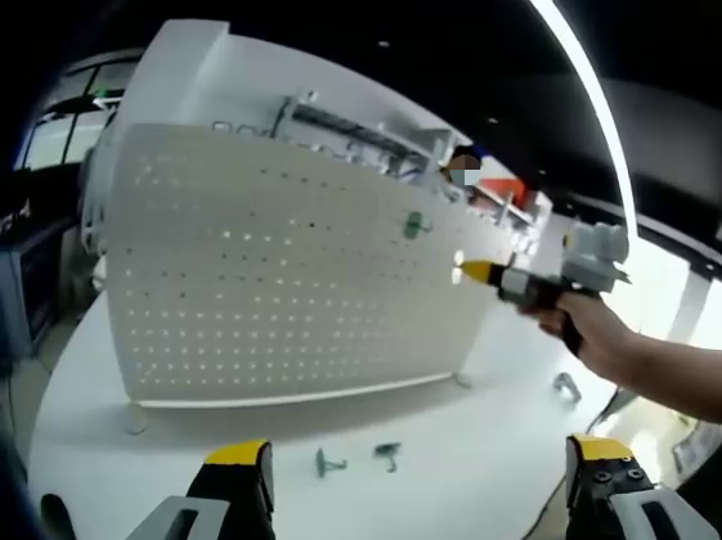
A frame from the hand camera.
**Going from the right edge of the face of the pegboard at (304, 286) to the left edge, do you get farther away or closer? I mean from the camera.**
Closer.

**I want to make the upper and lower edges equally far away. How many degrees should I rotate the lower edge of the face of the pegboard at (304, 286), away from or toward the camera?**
Turn it 22 degrees toward the camera.

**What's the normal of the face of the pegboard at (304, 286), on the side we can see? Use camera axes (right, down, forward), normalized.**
(0.44, 0.32, -0.84)

